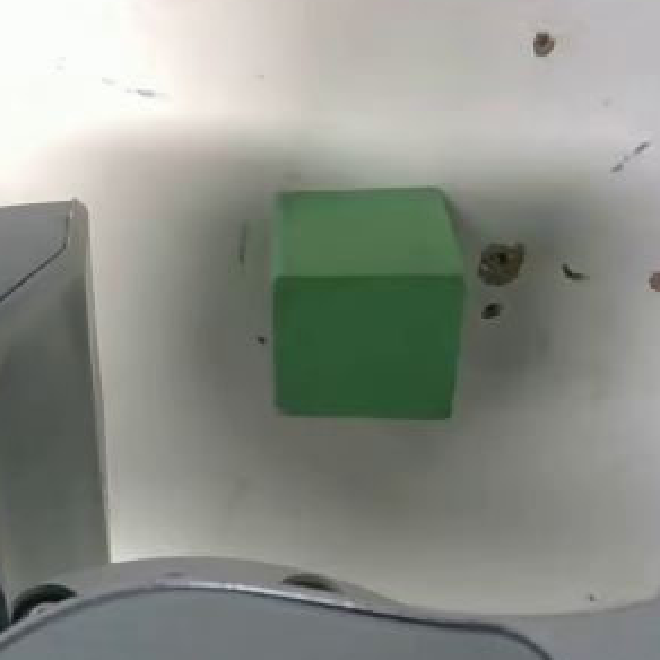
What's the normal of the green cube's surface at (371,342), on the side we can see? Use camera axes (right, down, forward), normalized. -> x=0.03, y=0.55, z=-0.84
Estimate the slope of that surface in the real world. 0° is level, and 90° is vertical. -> 2 degrees
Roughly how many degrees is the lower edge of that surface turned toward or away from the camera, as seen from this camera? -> 34 degrees away from the camera
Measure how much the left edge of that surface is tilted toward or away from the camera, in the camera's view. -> 5 degrees toward the camera
